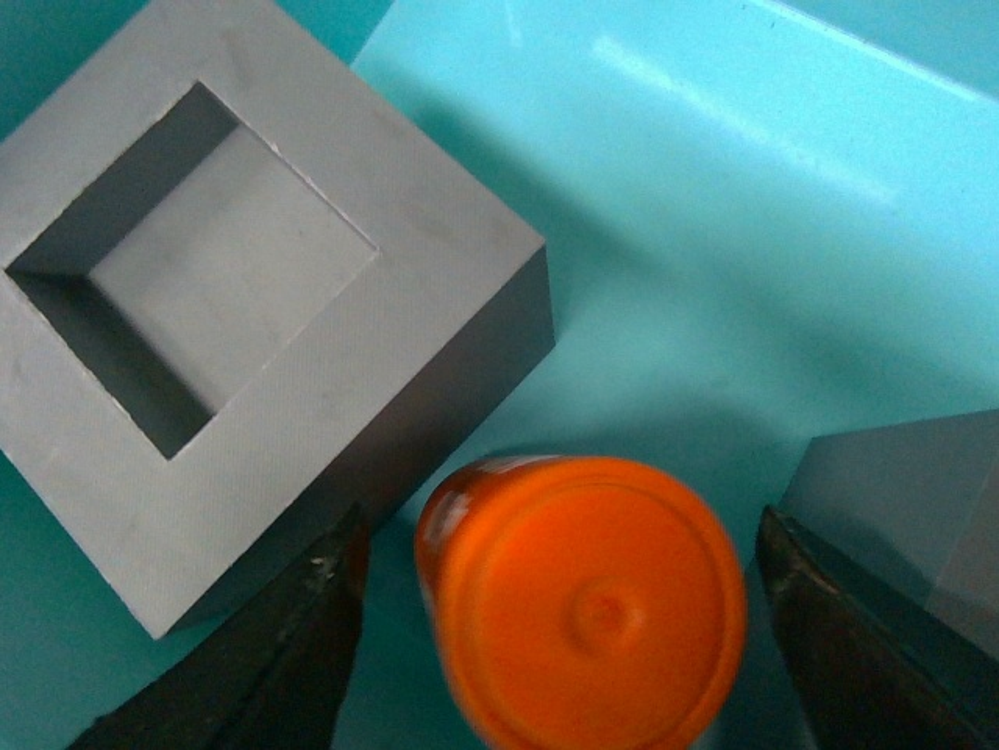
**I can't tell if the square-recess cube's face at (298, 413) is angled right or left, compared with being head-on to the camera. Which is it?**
Left.

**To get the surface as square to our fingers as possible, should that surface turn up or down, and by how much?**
Turn it down by 40°.

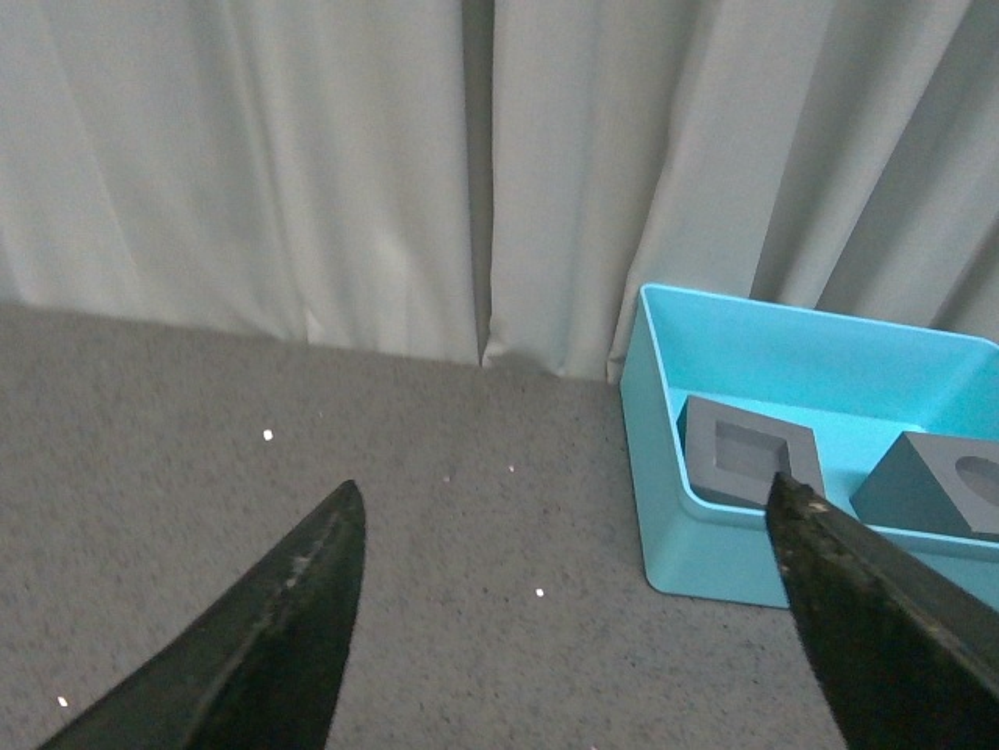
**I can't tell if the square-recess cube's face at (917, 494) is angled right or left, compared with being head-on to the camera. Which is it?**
Left.

